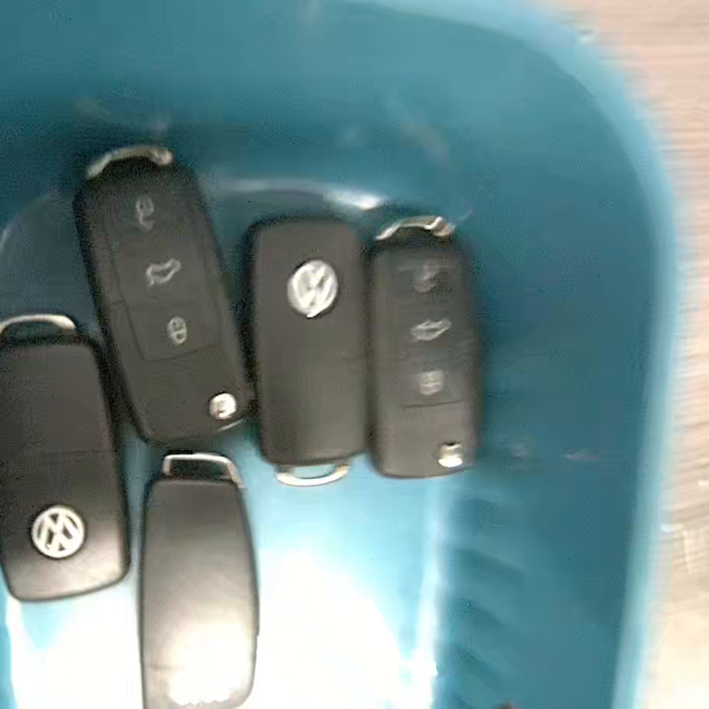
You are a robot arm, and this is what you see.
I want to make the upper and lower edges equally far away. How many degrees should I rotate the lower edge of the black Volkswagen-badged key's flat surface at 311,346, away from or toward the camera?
Turn it 1 degree away from the camera
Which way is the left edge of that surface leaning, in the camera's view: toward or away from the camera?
Toward the camera
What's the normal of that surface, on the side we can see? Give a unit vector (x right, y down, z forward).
x=0.38, y=0.01, z=-0.92
